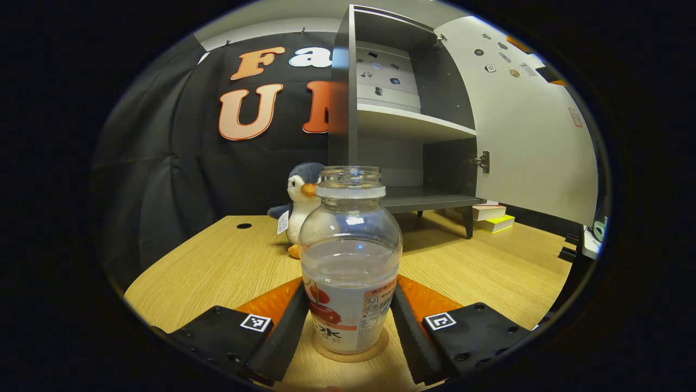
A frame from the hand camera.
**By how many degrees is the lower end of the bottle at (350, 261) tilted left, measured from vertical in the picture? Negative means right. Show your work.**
Ends: lower (350, 353); upper (348, 166)
Result: 0

